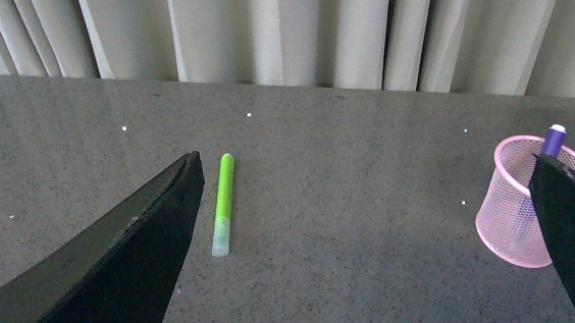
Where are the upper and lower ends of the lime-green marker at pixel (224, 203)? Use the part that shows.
(228, 154) and (219, 256)

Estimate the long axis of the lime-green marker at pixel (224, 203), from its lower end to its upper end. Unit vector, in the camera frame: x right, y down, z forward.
(-0.07, -0.69, 0.72)

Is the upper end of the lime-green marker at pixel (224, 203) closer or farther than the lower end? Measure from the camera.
Farther.

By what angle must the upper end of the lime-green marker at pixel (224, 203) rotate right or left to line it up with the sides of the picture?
Turn it 5° left.

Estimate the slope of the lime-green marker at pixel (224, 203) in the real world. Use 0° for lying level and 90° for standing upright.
2°.

